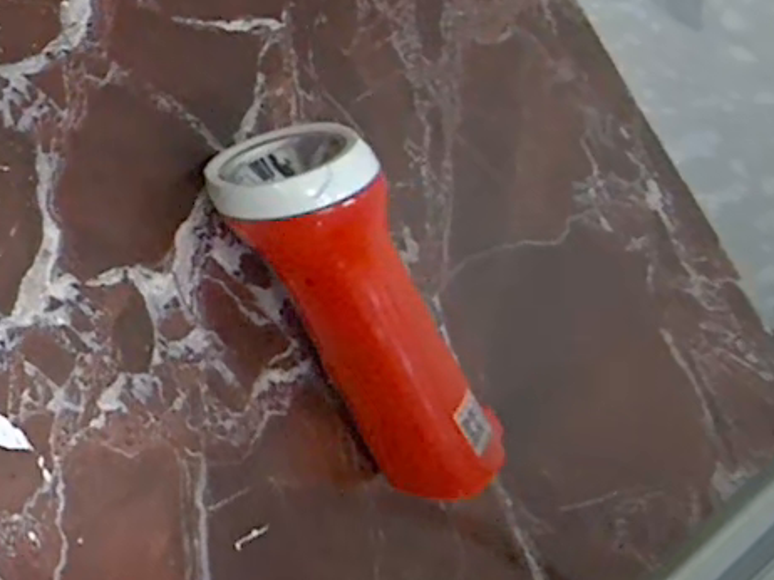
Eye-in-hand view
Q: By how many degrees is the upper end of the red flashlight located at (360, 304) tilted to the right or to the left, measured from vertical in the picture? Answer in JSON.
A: {"direction": "left", "degrees": 28}
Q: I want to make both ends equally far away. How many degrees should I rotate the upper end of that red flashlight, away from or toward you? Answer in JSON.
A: {"turn": "away", "degrees": 30}
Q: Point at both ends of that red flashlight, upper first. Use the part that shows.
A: (269, 132) and (463, 499)
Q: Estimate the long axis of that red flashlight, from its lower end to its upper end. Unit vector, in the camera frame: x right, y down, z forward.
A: [-0.30, -0.82, -0.49]
